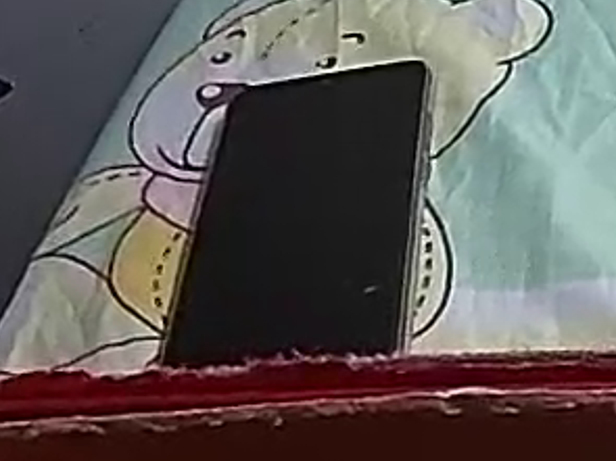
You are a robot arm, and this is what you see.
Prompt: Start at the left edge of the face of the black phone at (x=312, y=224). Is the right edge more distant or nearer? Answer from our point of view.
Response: nearer

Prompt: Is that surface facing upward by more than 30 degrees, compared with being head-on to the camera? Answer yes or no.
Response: yes

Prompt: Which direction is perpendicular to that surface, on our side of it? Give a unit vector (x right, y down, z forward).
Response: x=-0.28, y=-0.75, z=-0.60

